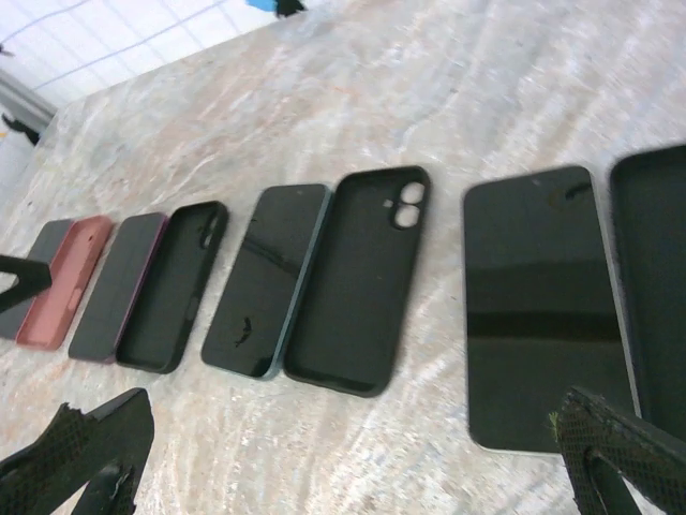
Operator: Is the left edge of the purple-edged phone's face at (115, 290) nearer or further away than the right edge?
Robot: further away
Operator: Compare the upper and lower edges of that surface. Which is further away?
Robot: upper
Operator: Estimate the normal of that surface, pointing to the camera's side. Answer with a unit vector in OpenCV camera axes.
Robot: (-0.49, -0.41, -0.77)
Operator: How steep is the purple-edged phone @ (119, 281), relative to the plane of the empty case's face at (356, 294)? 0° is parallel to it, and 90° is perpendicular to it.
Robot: 1 deg
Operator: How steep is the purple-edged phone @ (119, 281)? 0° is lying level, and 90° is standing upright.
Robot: 2 deg
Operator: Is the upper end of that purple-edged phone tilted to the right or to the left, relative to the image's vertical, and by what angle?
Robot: 23 deg right
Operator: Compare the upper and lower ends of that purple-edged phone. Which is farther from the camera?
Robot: upper
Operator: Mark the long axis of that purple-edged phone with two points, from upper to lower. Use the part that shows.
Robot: (150, 207) and (86, 361)
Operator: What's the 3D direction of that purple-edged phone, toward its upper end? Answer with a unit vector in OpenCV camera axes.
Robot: (0.21, -0.91, 0.36)
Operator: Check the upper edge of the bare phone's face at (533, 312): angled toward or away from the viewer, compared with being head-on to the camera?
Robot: away
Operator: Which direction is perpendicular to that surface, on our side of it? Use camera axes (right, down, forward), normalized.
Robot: (-0.48, -0.42, -0.77)
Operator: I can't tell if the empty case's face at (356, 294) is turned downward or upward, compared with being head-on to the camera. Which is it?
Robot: up
